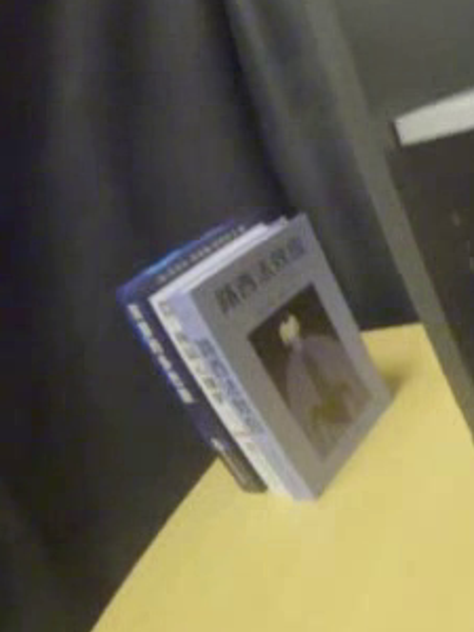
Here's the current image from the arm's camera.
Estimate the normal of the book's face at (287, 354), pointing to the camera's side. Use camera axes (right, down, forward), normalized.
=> x=0.65, y=-0.02, z=-0.76
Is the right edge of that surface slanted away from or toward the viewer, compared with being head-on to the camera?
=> away from the viewer
